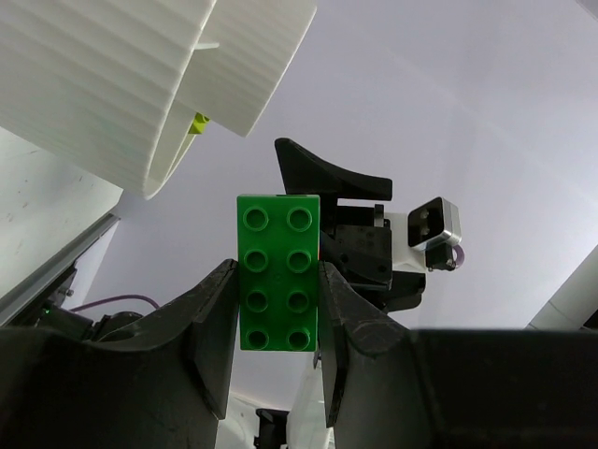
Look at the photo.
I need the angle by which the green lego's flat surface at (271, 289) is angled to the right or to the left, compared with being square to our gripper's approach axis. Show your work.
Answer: Normal (right, down, forward): [0.10, 0.16, -0.98]
Fingers: [0.00, -0.77, 0.64]
Result: Right by 7°.
